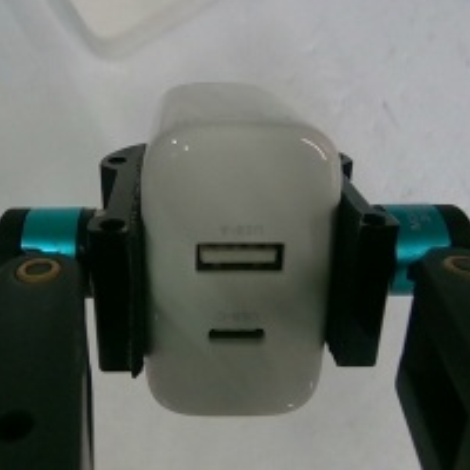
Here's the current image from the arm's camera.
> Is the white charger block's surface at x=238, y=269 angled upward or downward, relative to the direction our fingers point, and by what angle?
2° upward
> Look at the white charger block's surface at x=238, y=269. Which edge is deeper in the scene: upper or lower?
the lower edge
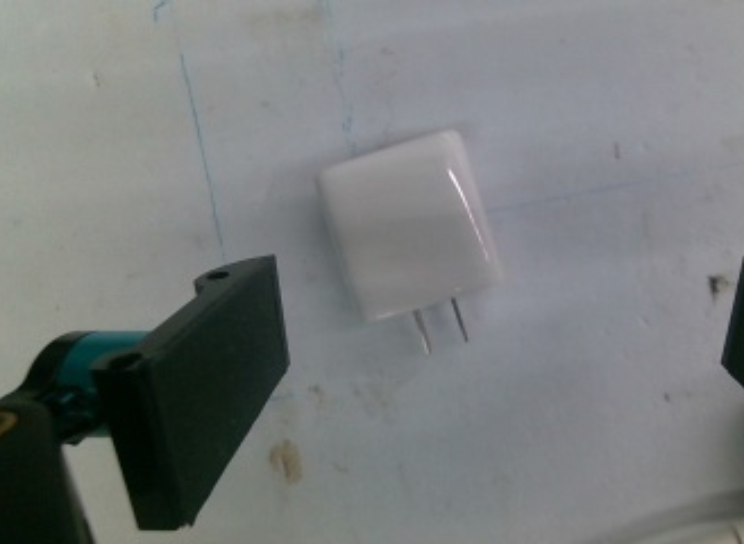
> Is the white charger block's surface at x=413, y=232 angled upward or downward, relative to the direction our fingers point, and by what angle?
17° upward
